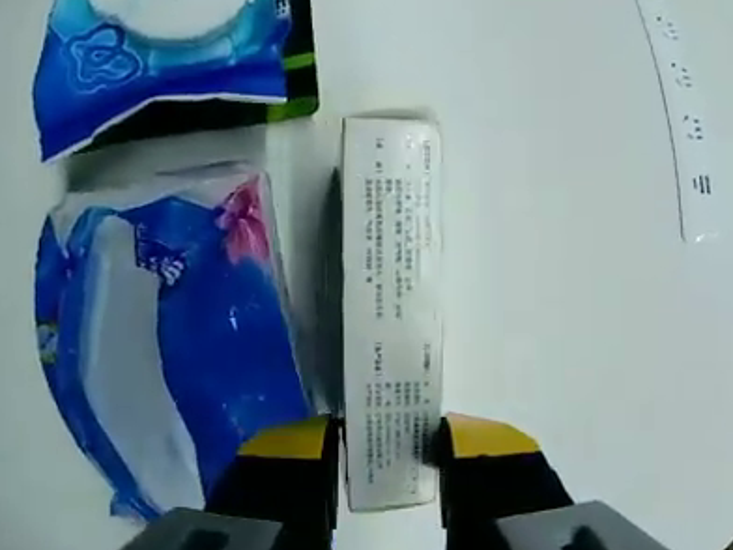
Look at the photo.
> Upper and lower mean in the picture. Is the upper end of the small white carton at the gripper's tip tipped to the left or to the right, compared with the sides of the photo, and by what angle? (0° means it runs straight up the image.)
0°
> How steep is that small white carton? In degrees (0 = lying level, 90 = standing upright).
0°
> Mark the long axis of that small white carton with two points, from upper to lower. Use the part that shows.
x=391, y=116 and x=389, y=510
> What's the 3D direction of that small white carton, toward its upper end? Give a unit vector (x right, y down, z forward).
x=0.00, y=-1.00, z=-0.05
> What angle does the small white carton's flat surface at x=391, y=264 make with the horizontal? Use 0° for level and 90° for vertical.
4°
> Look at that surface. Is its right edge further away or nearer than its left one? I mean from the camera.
Further away
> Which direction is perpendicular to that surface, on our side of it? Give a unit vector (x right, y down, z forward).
x=0.08, y=0.06, z=-0.99
